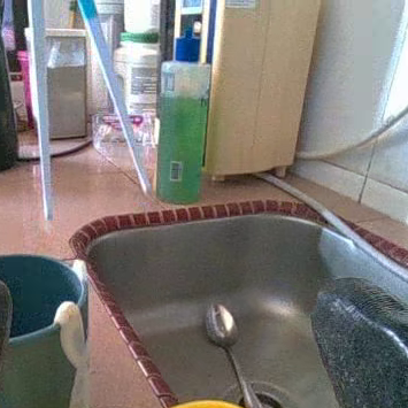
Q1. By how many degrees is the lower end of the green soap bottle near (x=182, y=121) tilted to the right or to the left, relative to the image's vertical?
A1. 4 degrees to the left

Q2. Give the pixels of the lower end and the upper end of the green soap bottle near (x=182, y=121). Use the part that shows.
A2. (x=177, y=204) and (x=188, y=30)

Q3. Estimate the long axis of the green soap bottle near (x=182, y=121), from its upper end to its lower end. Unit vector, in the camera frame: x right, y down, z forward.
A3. [-0.07, 0.97, 0.24]

